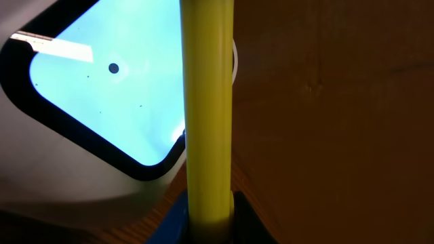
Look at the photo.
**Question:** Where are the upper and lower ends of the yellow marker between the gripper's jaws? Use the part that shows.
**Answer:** (208, 0) and (210, 243)

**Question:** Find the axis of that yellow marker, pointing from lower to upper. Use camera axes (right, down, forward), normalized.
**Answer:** [0.00, -0.97, -0.26]

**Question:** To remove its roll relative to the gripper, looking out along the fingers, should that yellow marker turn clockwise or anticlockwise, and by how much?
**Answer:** 0°

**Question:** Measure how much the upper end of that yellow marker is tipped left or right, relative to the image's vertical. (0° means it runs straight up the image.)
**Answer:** 0°

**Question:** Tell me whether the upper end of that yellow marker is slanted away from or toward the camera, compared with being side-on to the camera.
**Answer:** toward the camera

